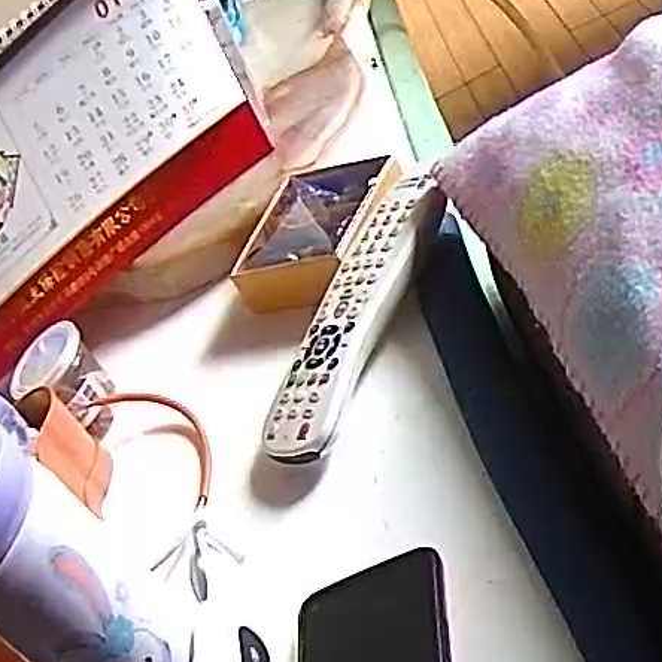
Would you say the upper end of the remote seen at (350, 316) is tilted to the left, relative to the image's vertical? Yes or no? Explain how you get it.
Ends: upper (427, 172); lower (283, 465)
Result: no
